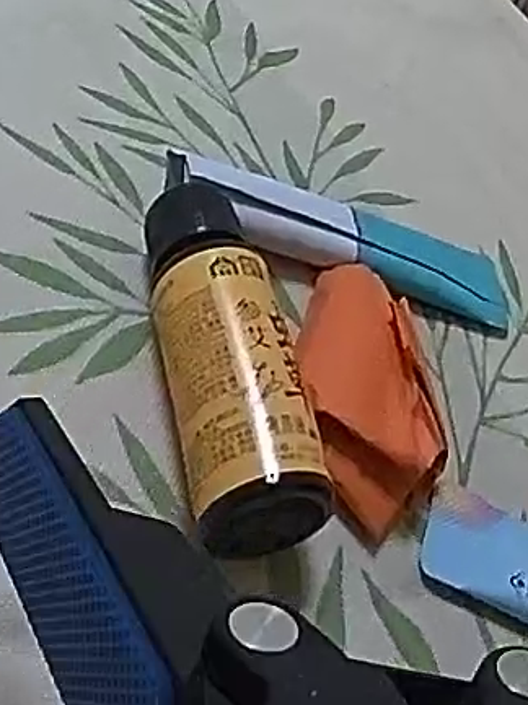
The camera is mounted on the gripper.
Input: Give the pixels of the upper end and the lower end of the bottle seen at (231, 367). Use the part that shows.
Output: (182, 182) and (268, 554)
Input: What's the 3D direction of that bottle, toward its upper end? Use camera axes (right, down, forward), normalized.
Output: x=-0.24, y=-0.79, z=0.57
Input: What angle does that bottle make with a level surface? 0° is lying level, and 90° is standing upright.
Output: 1°.
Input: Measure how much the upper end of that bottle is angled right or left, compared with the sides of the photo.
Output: Left by 13°.
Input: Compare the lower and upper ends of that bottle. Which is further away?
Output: Upper.
